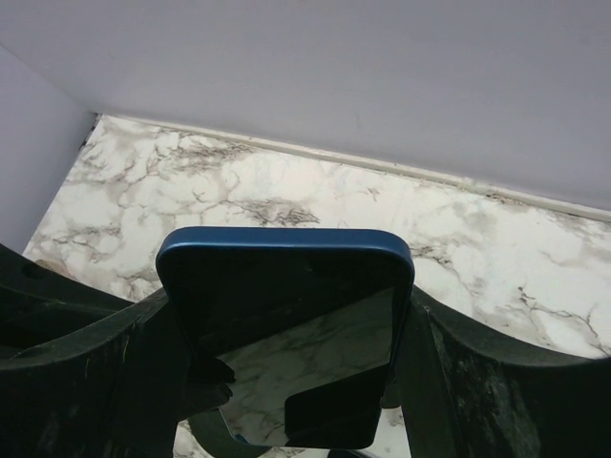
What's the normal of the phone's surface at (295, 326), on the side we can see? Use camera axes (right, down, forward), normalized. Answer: (-0.04, 0.64, -0.77)
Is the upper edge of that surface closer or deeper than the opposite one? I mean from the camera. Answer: closer
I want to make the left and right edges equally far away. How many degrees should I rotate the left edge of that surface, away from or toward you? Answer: turn it 6 deg toward me
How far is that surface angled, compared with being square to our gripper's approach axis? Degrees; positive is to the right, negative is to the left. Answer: -3
